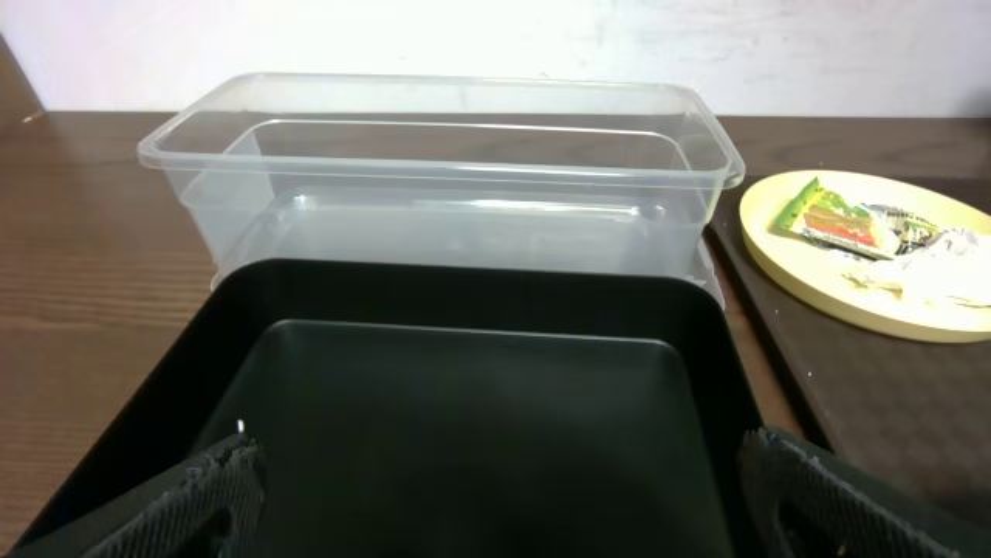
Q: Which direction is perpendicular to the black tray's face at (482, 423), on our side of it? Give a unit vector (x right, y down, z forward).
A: [0.00, -0.77, -0.64]
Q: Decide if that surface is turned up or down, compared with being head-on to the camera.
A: Up
